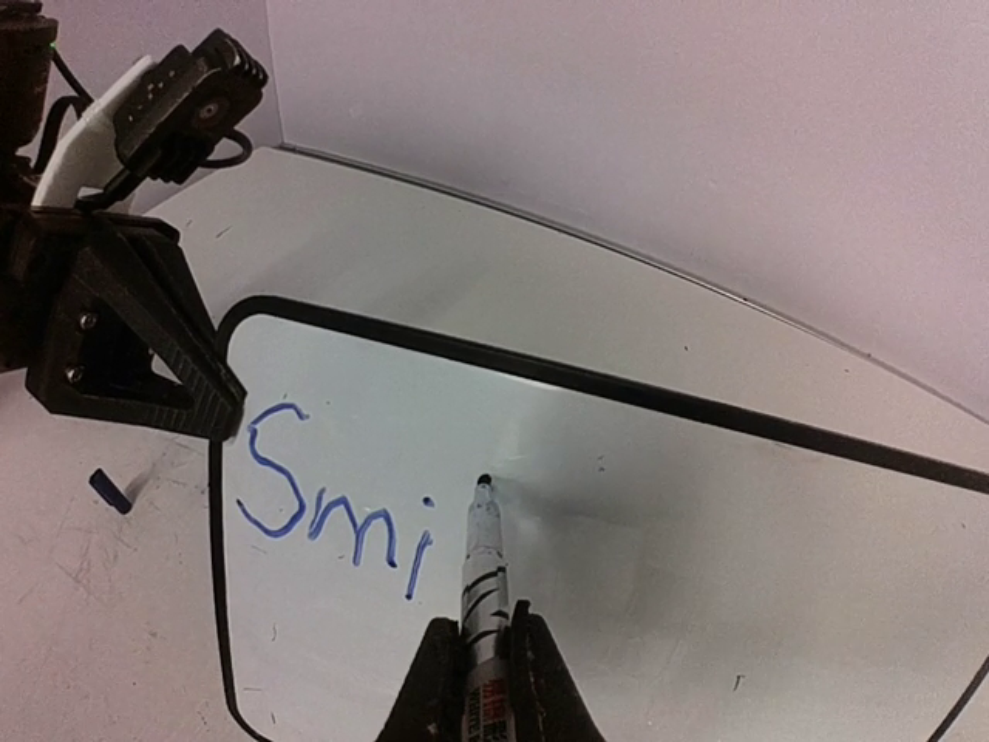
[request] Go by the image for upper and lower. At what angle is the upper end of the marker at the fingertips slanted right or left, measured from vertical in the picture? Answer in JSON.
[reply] {"direction": "left", "degrees": 1}
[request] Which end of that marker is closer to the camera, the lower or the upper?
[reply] The lower end
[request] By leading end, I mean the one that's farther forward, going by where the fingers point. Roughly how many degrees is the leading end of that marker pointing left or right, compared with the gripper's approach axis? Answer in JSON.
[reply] {"direction": "none", "degrees": 0}
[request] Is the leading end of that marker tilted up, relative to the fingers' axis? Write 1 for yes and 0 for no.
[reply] 0
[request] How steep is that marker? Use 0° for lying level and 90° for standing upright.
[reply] 33°
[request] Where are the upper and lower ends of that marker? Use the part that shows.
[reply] (483, 475) and (486, 741)
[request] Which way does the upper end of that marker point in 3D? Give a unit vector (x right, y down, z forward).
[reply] [-0.02, -0.22, 0.98]
